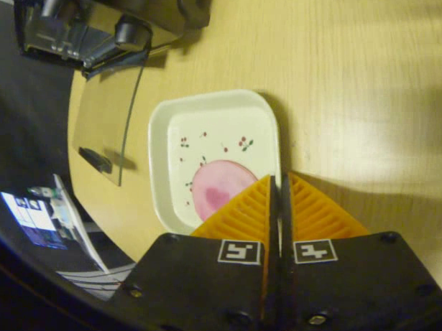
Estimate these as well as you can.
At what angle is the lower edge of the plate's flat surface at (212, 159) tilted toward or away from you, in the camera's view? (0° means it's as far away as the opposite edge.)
Away from me by 5°.
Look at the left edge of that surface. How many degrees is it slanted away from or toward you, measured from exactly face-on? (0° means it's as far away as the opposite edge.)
Away from me by 45°.
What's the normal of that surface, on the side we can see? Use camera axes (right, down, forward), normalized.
[-0.67, 0.09, -0.73]
